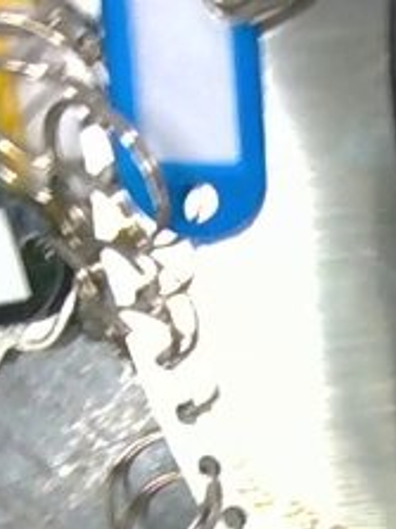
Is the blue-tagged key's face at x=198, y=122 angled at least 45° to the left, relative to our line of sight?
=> No.
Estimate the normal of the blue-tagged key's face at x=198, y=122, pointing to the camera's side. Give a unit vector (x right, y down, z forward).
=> (-0.35, -0.05, -0.93)
